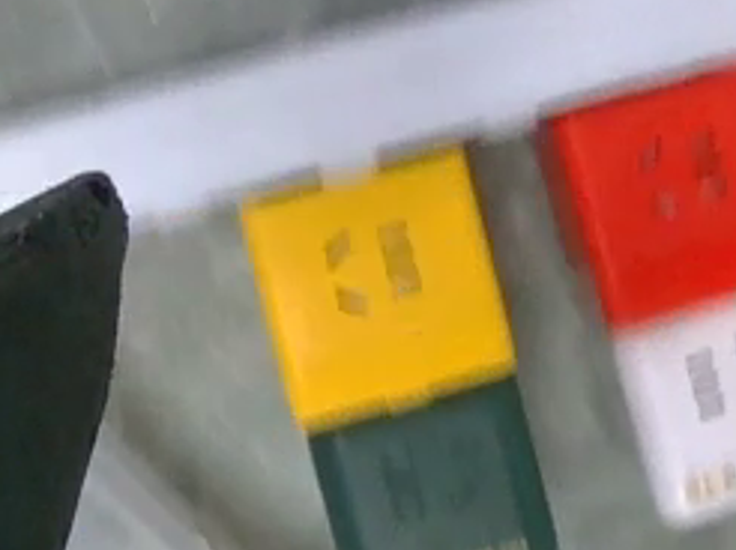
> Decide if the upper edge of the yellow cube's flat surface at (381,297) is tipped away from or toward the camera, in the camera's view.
toward
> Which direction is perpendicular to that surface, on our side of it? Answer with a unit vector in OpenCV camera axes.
(0.01, 0.13, -0.99)
